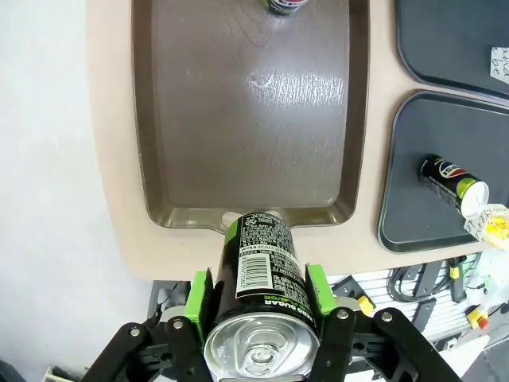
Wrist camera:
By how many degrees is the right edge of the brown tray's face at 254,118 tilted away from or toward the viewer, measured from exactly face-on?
away from the viewer by 1°
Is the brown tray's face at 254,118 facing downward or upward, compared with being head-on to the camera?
downward
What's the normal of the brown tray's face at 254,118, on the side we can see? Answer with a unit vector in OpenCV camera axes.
x=0.03, y=0.39, z=-0.92
